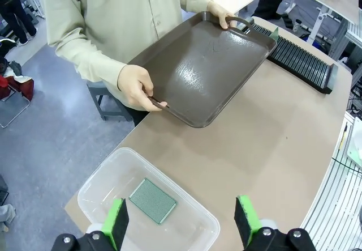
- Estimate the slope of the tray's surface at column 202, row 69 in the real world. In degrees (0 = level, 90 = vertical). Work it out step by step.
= Normal (right, down, forward): (-0.11, -0.46, -0.88)
Up: (-0.06, -0.46, -0.89)
Result: 3 degrees
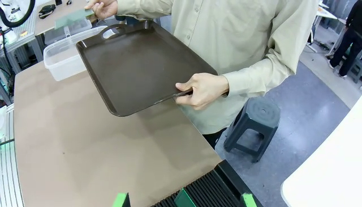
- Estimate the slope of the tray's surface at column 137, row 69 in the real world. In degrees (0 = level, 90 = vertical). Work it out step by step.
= Normal (right, down, forward): (0.10, -0.69, -0.71)
Up: (0.08, -0.68, -0.73)
Result: 2 degrees
